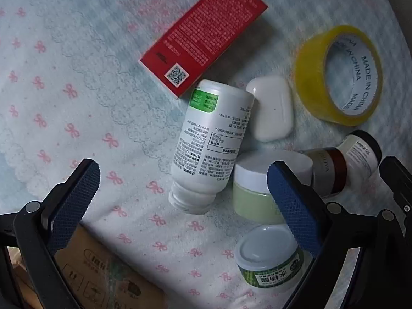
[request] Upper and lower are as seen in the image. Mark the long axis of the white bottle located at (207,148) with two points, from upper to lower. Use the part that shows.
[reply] (227,84) and (185,212)
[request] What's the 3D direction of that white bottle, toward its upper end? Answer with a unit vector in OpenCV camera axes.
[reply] [0.29, -0.90, -0.32]
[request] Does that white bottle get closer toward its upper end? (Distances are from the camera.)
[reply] yes
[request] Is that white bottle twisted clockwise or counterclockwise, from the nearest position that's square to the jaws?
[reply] clockwise
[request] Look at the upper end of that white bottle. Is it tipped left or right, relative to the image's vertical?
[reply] right
